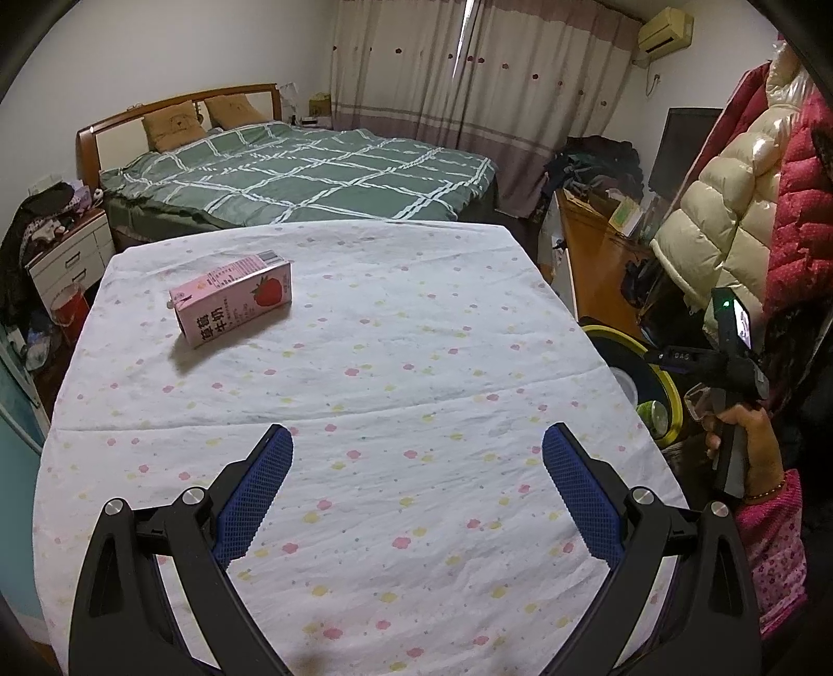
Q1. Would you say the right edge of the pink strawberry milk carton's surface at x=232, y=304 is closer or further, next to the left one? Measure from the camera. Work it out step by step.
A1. Normal (right, down, forward): x=0.73, y=0.52, z=-0.44
Result: Further.

